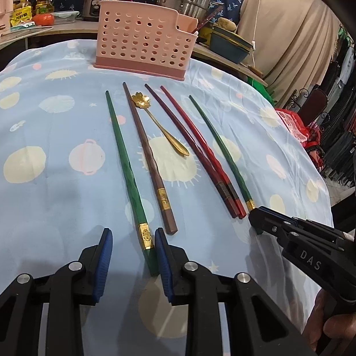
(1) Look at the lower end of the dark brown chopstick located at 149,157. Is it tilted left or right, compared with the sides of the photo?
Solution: right
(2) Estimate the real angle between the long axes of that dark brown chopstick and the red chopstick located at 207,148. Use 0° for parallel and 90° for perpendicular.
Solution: 5 deg
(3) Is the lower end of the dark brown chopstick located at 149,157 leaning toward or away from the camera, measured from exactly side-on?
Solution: toward
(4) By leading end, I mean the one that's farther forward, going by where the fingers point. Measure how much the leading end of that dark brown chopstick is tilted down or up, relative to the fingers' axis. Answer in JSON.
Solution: {"direction": "up", "degrees": 45}
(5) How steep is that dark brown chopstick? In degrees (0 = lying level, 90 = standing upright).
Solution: 0 deg
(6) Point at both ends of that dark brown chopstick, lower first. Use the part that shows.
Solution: 172,234 and 123,82
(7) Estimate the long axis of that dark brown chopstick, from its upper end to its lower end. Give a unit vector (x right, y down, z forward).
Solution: x=0.31, y=0.83, z=-0.47
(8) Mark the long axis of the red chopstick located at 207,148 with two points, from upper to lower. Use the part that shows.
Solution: 160,86 and 244,217
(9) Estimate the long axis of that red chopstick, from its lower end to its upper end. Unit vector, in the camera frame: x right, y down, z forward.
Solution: x=-0.39, y=-0.82, z=0.43
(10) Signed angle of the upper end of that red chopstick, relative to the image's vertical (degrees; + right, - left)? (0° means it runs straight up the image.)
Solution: -33
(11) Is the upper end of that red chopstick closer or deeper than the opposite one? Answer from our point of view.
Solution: deeper
